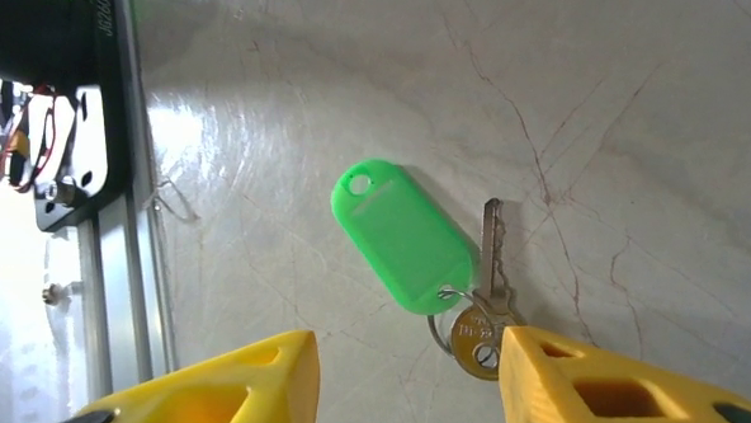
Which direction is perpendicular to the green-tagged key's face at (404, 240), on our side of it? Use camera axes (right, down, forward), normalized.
[-0.37, -0.19, -0.91]
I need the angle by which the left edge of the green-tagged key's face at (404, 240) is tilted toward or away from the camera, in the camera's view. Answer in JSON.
{"direction": "away", "degrees": 19}
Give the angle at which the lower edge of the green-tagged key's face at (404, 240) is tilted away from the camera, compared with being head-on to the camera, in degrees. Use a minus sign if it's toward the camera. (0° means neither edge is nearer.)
-8
